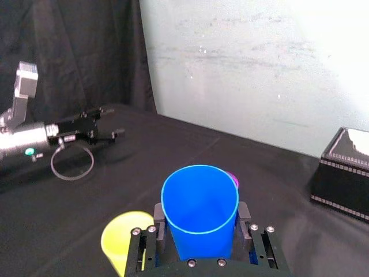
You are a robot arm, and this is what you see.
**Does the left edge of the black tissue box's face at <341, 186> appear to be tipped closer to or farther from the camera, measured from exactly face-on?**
Farther.

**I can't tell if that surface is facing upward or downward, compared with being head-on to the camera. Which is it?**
Down.

